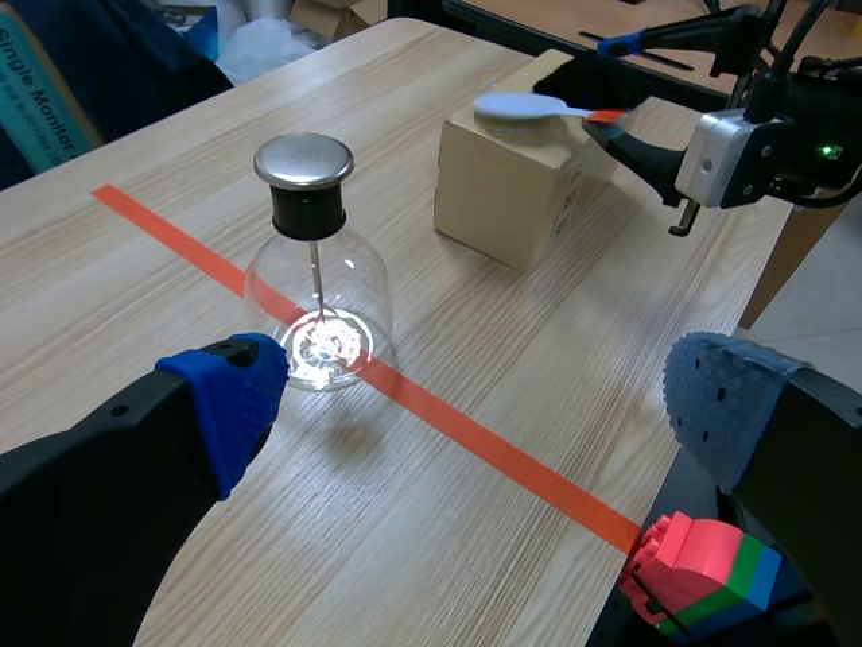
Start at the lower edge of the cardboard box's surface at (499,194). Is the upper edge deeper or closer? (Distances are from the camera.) closer
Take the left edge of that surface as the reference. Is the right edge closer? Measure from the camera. yes
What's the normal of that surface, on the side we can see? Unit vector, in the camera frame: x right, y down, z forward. (-0.57, 0.59, -0.57)
